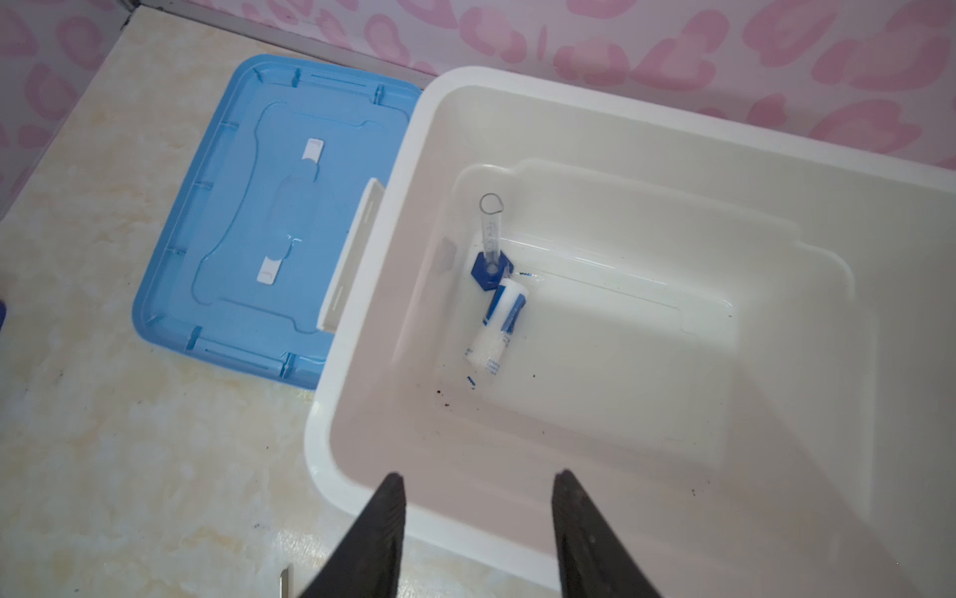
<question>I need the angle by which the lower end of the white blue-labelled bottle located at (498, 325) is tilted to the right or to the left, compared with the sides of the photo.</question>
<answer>Left by 23°</answer>
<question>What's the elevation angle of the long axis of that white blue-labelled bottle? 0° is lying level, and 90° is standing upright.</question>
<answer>0°</answer>
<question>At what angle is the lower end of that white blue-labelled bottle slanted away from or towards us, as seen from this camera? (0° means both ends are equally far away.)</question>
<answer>Towards by 7°</answer>
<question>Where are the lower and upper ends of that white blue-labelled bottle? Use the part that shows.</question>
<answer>(478, 370) and (517, 280)</answer>
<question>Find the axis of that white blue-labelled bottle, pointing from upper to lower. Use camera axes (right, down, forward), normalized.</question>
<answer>[-0.42, 0.89, -0.16]</answer>
